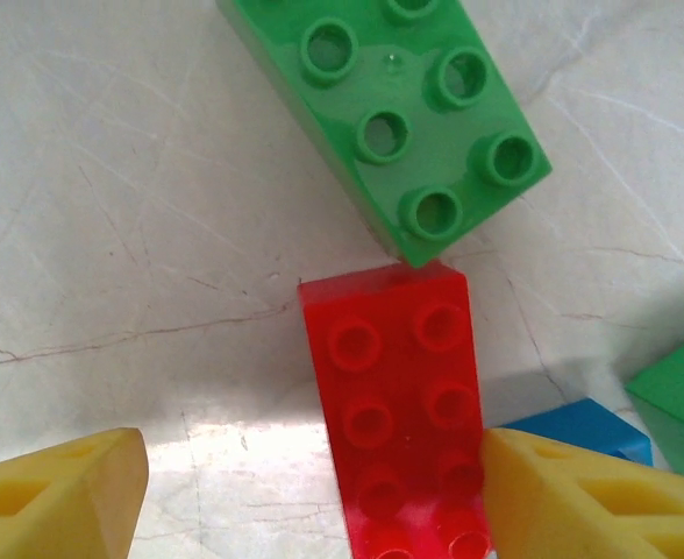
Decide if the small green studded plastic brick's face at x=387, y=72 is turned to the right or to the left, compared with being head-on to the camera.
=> Right.
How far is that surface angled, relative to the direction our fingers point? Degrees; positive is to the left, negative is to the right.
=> -4
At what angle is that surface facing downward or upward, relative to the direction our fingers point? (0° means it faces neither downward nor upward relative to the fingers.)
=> Up by 13°.
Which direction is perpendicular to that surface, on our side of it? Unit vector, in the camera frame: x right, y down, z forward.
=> [0.13, 0.22, -0.97]
